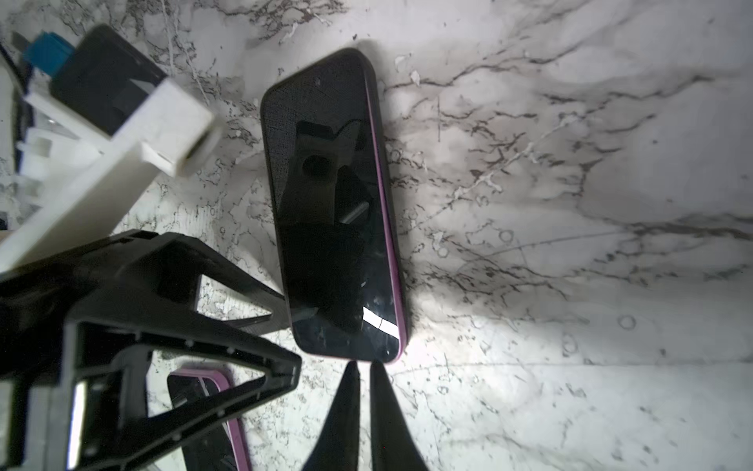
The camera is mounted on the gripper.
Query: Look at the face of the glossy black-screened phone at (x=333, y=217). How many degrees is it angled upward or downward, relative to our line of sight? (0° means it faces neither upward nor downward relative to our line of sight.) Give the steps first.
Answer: Normal (right, down, forward): x=-0.35, y=0.14, z=-0.93
Result: 5° down.
